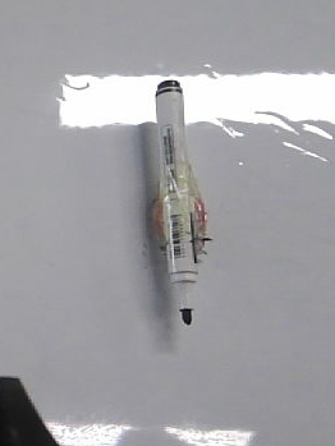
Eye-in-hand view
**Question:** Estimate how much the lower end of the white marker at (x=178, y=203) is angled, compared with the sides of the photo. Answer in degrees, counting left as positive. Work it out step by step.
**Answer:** Ends: lower (x=190, y=323); upper (x=168, y=80)
Result: -5

